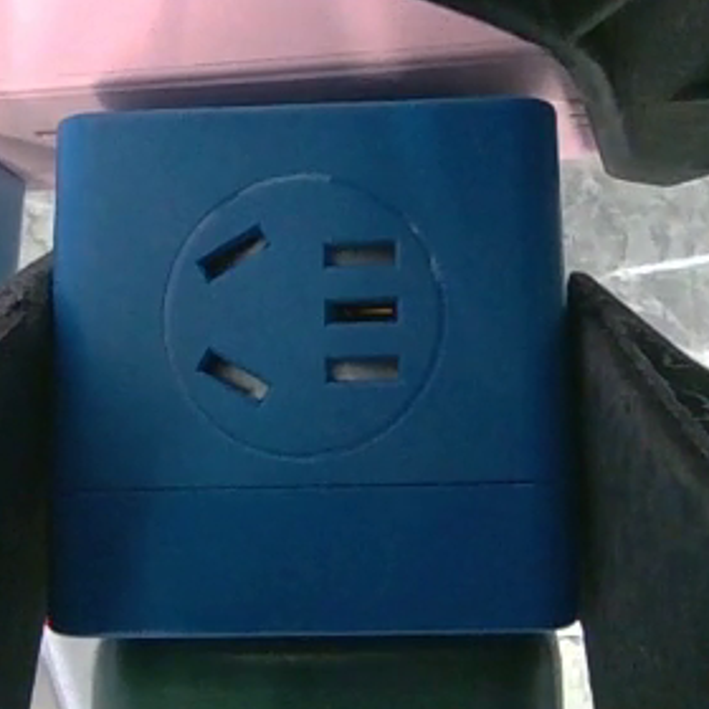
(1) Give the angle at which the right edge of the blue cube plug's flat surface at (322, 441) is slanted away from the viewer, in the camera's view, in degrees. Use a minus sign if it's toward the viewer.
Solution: -6
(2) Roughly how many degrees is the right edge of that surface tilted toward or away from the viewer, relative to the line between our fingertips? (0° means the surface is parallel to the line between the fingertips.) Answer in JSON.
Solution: {"direction": "toward", "degrees": 3}
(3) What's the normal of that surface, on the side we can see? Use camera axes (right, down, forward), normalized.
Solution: x=-0.07, y=0.02, z=-1.00
